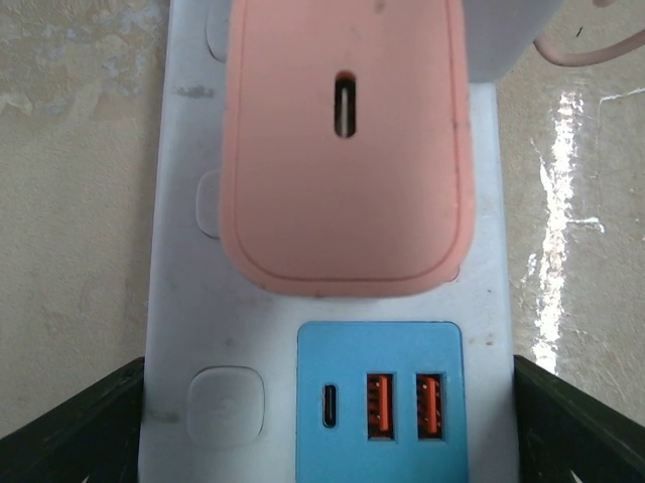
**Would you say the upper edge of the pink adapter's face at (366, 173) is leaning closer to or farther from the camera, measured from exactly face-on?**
Farther

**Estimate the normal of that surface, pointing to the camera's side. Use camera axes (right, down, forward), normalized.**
(-0.07, -0.11, -0.99)

